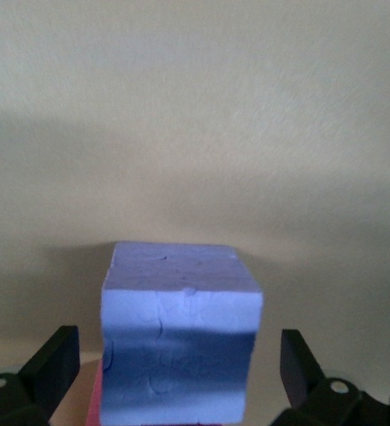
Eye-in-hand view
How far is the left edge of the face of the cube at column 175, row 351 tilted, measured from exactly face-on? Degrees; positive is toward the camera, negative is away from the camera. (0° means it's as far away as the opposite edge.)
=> 6
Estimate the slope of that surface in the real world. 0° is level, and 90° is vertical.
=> 1 degree.
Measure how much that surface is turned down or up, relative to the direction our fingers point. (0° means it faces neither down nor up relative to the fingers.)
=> 8 degrees down.
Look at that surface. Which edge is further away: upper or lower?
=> Lower.
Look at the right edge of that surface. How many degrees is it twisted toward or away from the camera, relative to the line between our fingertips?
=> 9 degrees away.
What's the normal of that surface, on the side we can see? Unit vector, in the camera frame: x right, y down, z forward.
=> x=0.13, y=0.21, z=-0.97
